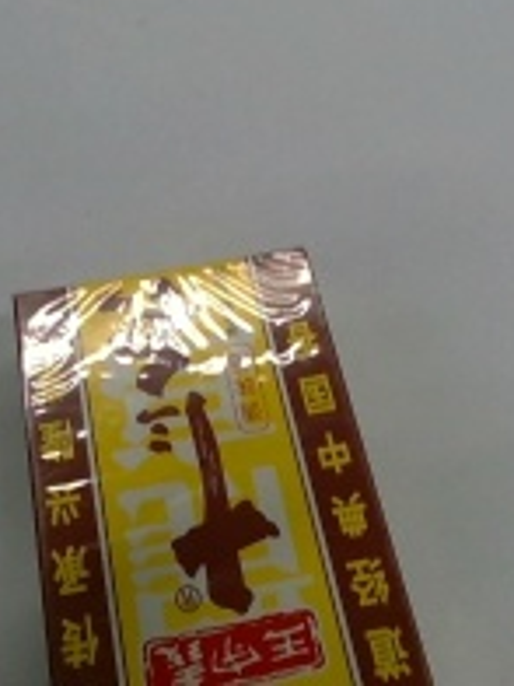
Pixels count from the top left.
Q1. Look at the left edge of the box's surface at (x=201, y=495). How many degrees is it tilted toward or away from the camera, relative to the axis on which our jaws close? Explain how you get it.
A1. Normal (right, down, forward): (0.08, -0.39, -0.92)
Line between the fingertips: (0.99, 0.00, 0.10)
Result: Away from the camera by 1°

